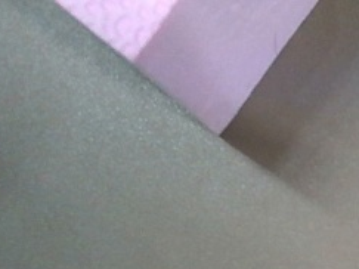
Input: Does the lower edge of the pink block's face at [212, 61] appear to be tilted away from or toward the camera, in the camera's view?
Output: Away
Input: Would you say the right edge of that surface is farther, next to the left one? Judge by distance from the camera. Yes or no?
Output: Yes
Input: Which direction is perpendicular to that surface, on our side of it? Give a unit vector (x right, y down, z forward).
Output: x=0.72, y=0.57, z=-0.39
